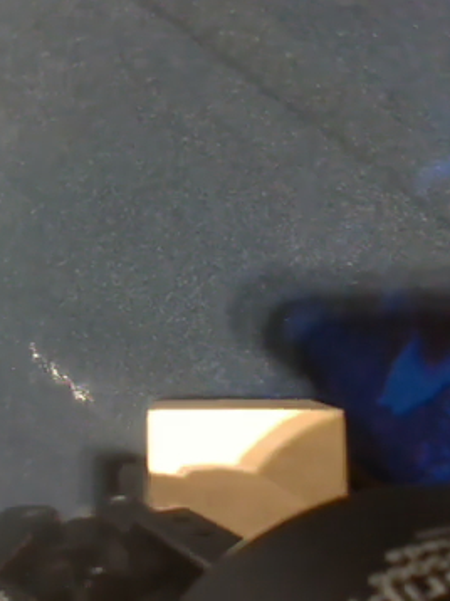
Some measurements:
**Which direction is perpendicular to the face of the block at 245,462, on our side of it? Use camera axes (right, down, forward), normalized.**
x=0.07, y=-0.05, z=-1.00

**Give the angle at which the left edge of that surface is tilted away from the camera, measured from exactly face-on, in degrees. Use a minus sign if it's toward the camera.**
-5

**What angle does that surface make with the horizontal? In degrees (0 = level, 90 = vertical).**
0 degrees.

